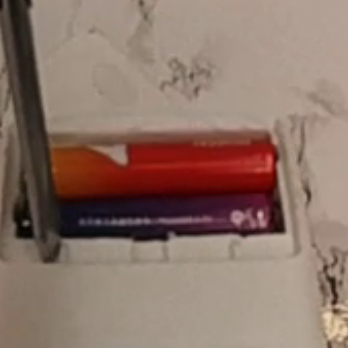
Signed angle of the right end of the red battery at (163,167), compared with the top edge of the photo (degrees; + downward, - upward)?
-3
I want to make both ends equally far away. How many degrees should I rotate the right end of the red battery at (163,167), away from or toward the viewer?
turn it toward the viewer by 3°
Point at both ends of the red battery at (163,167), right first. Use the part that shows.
(275,161) and (52,172)
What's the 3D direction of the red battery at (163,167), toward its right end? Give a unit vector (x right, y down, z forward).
(1.00, -0.05, 0.07)
